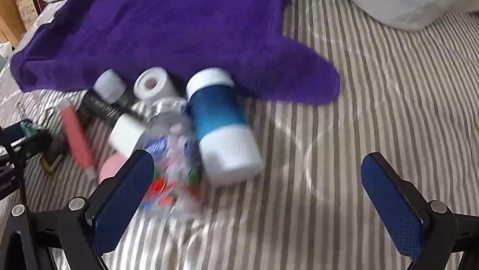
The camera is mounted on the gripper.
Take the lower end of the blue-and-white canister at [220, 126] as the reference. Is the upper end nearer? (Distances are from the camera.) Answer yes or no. no
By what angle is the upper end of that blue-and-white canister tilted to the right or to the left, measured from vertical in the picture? 17 degrees to the left
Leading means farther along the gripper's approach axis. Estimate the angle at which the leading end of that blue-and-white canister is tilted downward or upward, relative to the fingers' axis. 39 degrees upward
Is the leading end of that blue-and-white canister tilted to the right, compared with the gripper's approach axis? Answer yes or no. no
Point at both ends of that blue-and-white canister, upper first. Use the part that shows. [203, 69] and [239, 182]
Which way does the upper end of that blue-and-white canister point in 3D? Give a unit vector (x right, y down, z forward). [-0.30, -0.86, 0.41]
